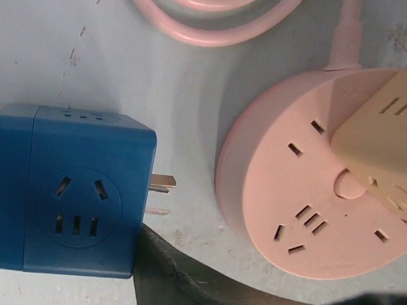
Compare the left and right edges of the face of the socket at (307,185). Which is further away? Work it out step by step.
Normal (right, down, forward): [0.35, 0.21, -0.91]
Result: the right edge
